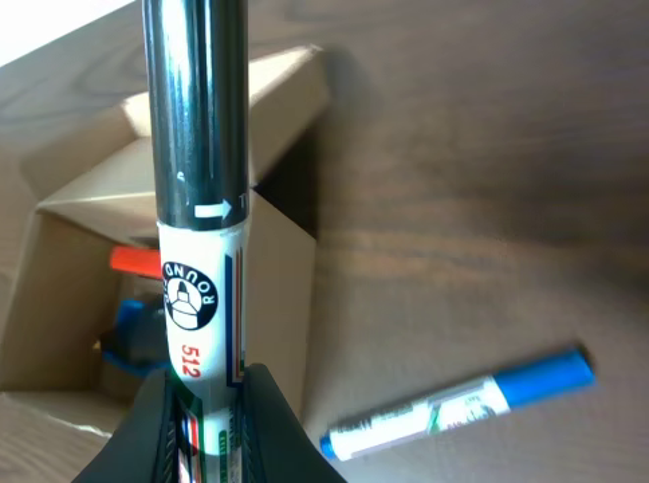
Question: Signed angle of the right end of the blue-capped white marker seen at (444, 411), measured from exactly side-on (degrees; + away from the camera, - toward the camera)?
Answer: -7

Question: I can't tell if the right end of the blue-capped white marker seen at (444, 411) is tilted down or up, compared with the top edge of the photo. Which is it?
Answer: up

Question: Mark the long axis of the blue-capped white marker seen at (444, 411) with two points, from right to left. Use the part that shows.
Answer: (590, 365) and (321, 449)

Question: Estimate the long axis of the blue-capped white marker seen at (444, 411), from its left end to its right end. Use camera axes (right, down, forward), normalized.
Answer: x=0.87, y=-0.46, z=-0.17

